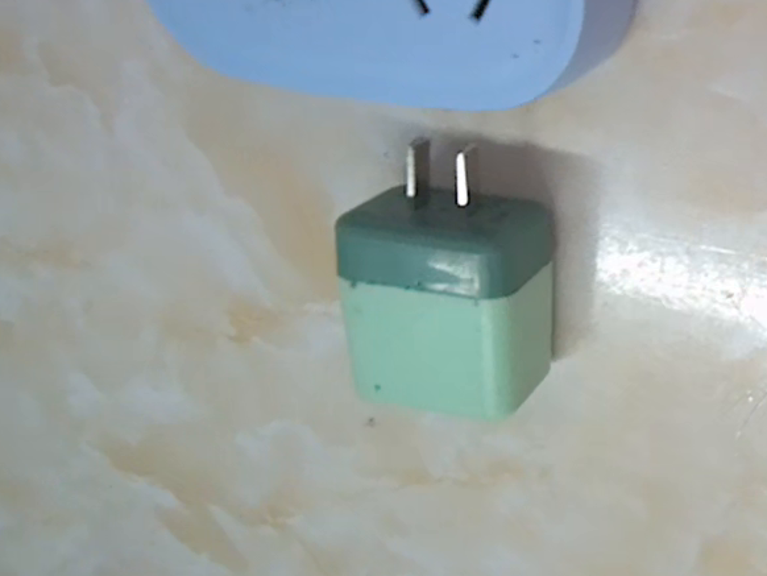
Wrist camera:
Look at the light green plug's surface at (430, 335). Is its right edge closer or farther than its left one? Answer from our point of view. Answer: closer
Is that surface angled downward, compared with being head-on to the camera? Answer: yes
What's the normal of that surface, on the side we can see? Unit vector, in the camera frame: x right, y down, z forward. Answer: [-0.54, 0.41, -0.73]
